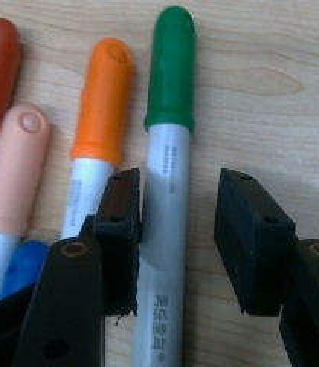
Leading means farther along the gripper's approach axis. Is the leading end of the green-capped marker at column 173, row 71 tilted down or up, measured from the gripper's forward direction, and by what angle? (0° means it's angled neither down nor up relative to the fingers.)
58° up.
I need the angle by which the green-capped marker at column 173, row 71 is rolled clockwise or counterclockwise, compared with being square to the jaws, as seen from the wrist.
5° clockwise.
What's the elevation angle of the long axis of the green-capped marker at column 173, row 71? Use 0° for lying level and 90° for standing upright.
3°.
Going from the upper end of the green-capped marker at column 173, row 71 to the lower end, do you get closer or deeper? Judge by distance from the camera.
Closer.
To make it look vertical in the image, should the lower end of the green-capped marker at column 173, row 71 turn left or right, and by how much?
Turn it 3° right.
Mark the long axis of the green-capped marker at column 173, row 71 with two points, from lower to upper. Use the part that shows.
column 170, row 130 and column 177, row 7
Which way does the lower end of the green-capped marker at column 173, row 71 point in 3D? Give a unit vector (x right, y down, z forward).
x=-0.06, y=0.97, z=-0.24
